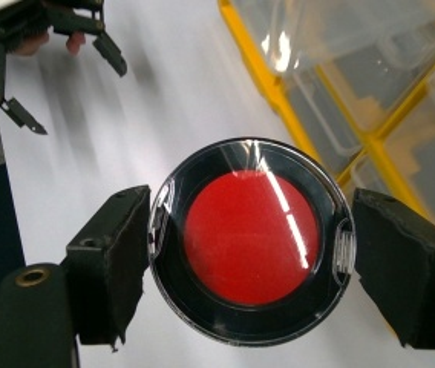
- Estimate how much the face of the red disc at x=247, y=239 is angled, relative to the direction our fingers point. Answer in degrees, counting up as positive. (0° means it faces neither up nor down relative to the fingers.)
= 32
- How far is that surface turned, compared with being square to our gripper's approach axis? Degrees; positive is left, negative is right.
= 1
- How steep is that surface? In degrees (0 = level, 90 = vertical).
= 5°
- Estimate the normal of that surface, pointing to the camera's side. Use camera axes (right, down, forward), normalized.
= (-0.01, -0.26, -0.97)
